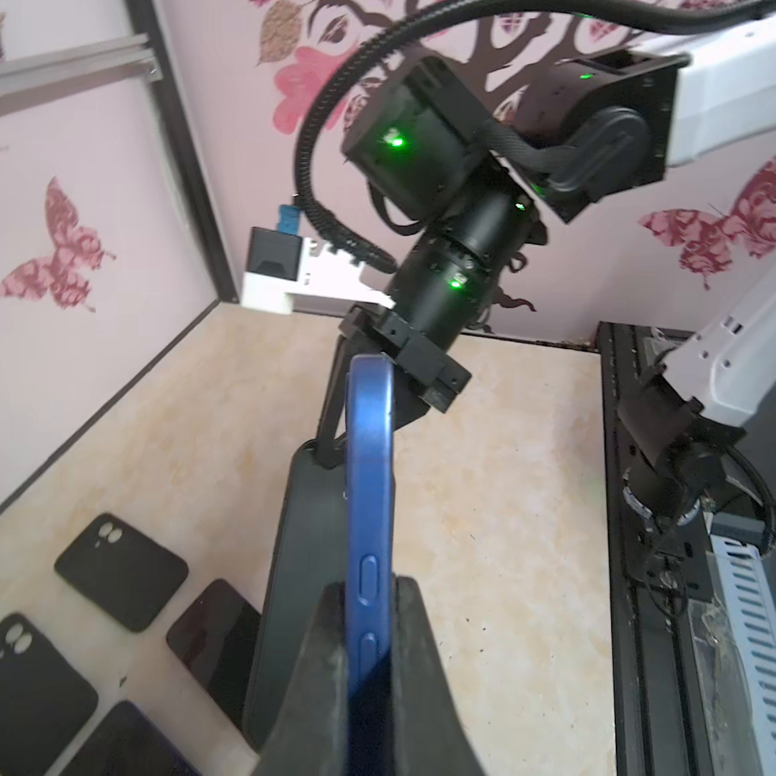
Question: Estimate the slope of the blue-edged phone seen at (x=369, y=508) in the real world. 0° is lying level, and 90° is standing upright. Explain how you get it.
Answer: Ends: upper (x=369, y=354); lower (x=368, y=696)
Axis, lower to upper (right, down, forward): (0.00, -1.00, 0.01)
Up: (-0.07, -0.74, -0.66)
Result: 48 deg

